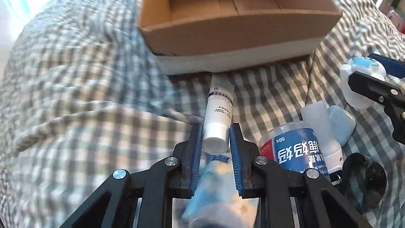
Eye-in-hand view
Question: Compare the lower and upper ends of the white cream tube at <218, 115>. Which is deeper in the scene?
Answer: Upper

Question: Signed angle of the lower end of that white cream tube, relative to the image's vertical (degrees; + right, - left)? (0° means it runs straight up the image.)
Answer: -7

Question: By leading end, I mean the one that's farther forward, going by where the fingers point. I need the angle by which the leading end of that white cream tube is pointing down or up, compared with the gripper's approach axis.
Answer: 17° up

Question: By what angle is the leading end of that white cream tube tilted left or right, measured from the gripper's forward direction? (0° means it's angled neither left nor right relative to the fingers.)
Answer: 6° right

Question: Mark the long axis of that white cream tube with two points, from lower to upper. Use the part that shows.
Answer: <213, 155> and <223, 76>

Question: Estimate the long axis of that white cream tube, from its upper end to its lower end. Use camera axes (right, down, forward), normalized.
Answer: x=-0.16, y=0.66, z=-0.74

